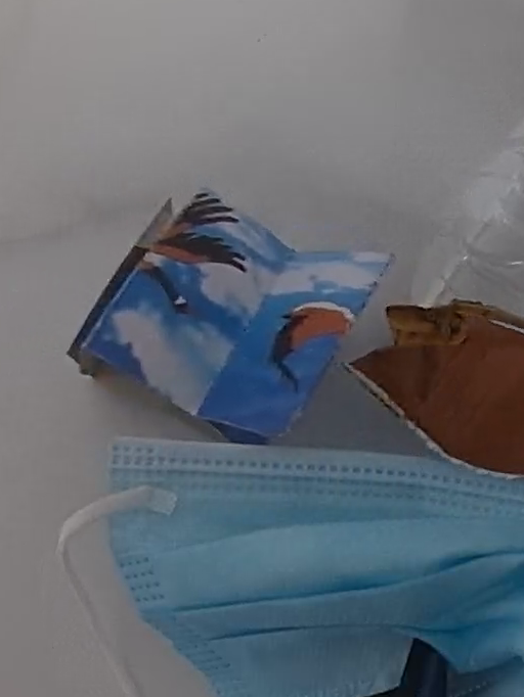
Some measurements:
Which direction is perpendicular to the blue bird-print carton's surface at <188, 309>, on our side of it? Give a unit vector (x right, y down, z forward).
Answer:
x=0.29, y=-0.20, z=-0.94
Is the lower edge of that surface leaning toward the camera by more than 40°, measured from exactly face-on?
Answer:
no
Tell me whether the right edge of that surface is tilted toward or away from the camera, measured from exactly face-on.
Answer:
away
